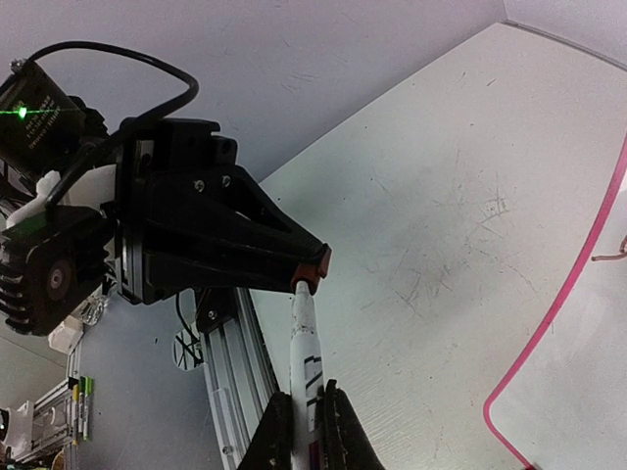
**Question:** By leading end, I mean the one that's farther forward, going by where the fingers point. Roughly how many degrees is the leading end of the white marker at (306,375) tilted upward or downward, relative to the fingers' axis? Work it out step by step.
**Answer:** Ends: upper (303,281); lower (309,469)
Axis, lower to upper (right, down, forward): [-0.04, -0.50, 0.87]
Fingers: [-0.02, -0.44, 0.90]
Result: Upward by 4 degrees

